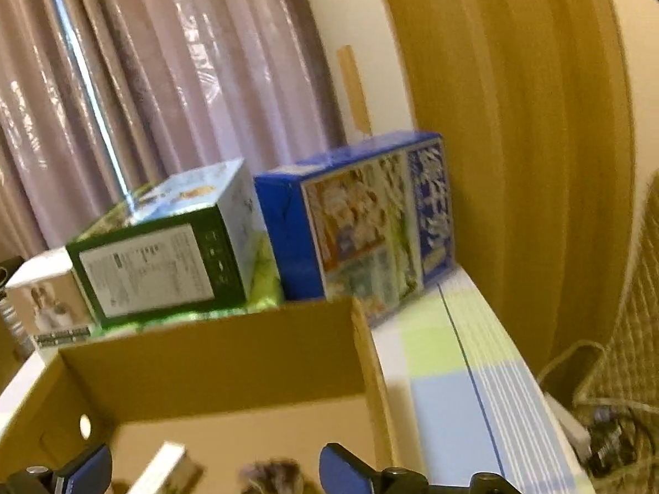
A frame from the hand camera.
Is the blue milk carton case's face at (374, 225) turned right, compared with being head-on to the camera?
yes
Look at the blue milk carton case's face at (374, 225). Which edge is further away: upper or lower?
lower
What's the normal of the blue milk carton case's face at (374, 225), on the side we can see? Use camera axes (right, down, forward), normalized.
x=0.64, y=0.17, z=-0.75
